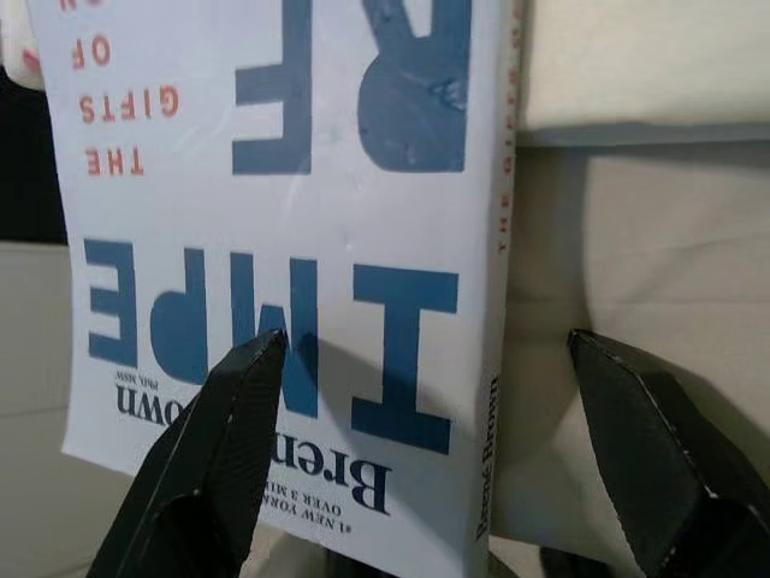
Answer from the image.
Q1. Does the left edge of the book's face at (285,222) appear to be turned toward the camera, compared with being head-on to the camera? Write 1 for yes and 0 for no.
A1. 0

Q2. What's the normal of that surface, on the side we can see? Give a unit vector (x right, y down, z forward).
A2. (-0.45, 0.19, -0.87)

